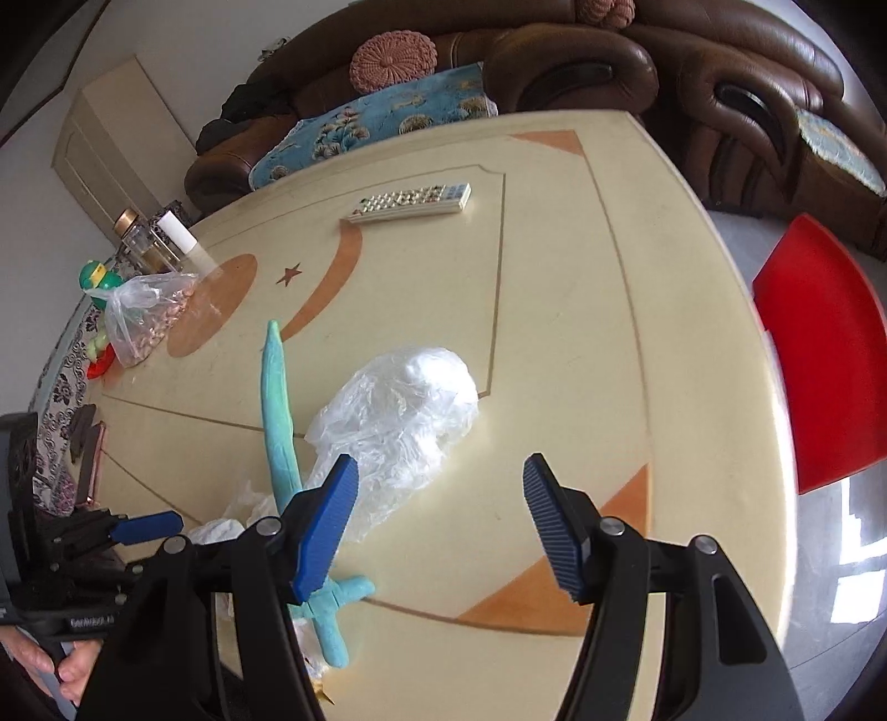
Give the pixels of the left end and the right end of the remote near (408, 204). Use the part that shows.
(345, 215) and (472, 196)
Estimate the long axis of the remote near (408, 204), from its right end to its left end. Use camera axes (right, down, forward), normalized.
x=-0.93, y=-0.06, z=0.36
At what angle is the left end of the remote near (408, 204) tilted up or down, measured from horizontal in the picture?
9° down.
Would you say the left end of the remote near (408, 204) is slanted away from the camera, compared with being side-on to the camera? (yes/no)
Yes.
